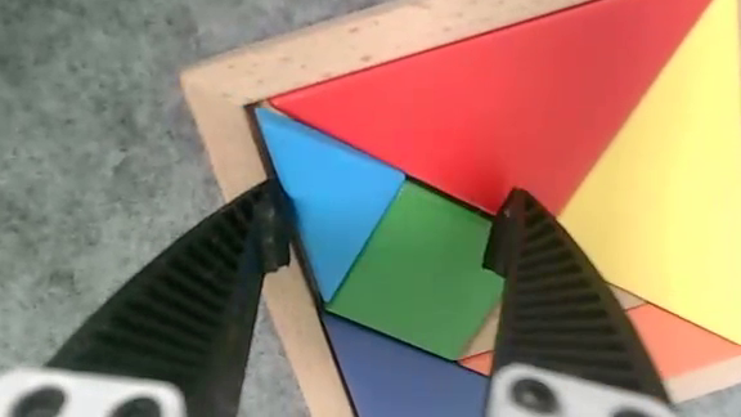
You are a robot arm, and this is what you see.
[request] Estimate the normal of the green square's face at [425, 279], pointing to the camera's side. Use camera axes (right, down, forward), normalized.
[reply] x=0.17, y=0.48, z=-0.86
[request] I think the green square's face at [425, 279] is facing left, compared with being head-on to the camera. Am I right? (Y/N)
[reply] N
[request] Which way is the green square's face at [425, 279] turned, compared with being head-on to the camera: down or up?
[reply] down
